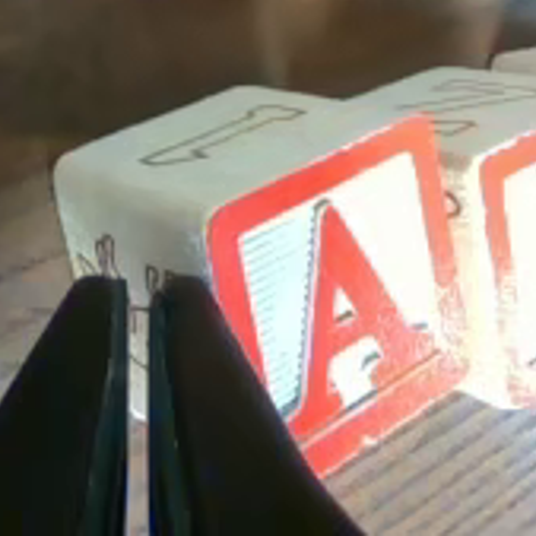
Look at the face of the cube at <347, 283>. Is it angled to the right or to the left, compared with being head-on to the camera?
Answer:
right
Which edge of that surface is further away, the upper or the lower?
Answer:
lower
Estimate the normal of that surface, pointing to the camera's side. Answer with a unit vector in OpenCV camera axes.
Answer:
x=0.61, y=0.21, z=-0.76
